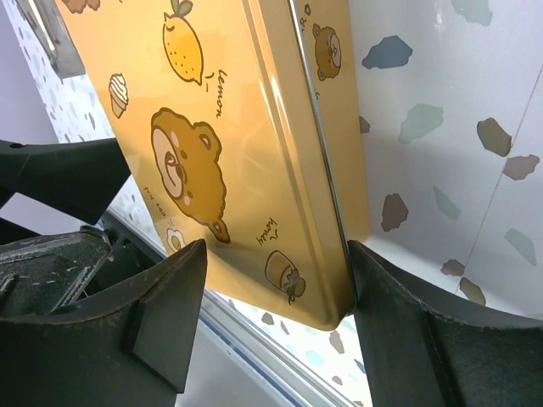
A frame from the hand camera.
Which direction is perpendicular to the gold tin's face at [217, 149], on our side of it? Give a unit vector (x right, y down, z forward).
(-0.64, 0.43, -0.64)
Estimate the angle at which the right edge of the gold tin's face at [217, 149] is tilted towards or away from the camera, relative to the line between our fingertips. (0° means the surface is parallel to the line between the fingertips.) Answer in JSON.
{"direction": "towards", "degrees": 39}
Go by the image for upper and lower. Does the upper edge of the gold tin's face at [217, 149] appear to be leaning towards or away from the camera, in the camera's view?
Towards
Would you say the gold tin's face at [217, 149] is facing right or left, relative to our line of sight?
Left
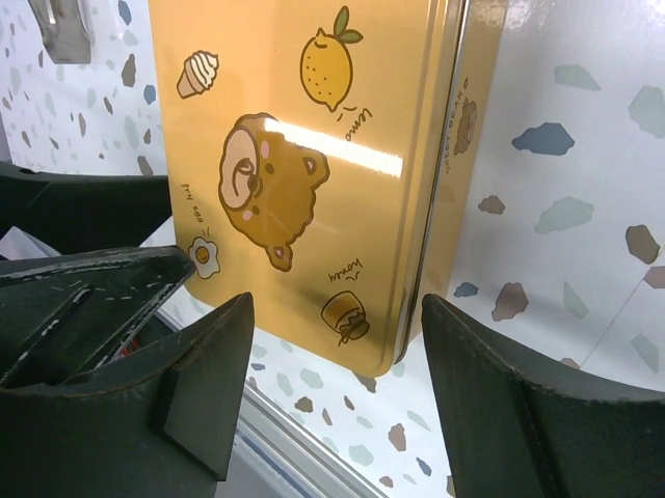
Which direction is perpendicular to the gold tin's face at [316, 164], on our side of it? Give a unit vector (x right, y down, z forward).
(-0.55, 0.33, -0.77)
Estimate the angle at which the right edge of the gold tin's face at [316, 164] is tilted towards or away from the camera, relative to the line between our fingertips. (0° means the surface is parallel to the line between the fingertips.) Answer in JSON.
{"direction": "towards", "degrees": 32}
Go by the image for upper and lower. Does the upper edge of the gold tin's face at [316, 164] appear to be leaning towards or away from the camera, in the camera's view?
Towards
